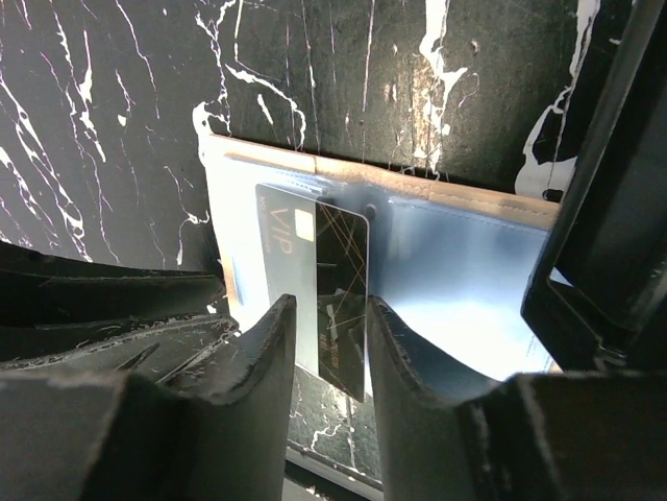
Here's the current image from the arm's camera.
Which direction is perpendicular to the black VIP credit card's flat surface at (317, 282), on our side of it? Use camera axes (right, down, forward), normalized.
[-0.59, 0.39, -0.71]
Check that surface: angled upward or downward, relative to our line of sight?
down
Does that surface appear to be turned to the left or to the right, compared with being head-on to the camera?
left
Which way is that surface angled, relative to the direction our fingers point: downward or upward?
up
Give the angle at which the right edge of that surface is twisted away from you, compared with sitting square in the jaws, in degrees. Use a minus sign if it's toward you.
-36
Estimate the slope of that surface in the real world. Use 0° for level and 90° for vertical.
6°
